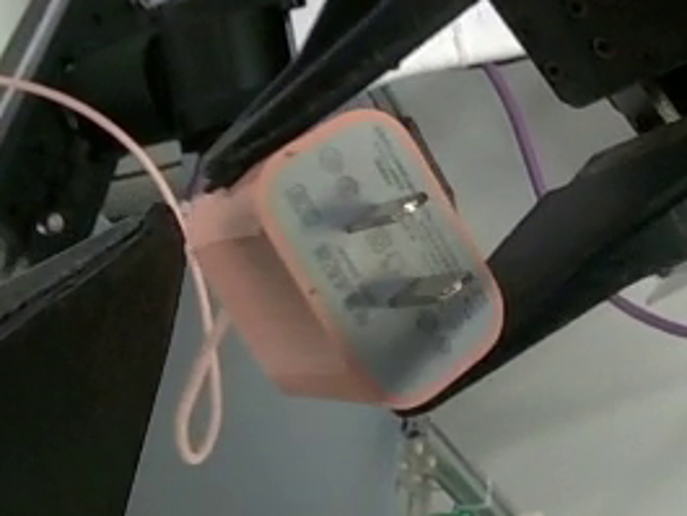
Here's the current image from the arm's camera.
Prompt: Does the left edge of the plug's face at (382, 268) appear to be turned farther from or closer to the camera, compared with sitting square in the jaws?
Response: closer

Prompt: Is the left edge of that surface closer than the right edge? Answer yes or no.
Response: yes

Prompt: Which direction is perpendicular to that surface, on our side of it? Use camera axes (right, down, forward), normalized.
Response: (0.34, -0.04, -0.94)

